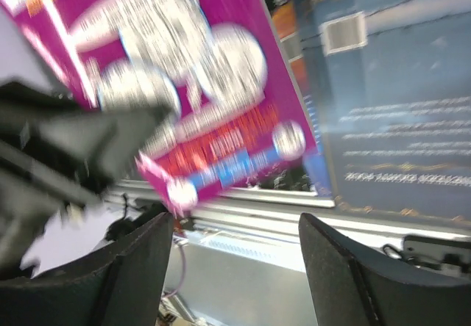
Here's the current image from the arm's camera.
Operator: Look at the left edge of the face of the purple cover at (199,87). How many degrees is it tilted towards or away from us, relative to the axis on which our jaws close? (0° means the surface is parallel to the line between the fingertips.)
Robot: 1 degree towards
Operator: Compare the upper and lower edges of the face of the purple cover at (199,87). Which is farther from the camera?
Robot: lower
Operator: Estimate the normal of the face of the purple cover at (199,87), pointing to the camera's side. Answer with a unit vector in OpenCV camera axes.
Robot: [0.01, 0.40, -0.92]
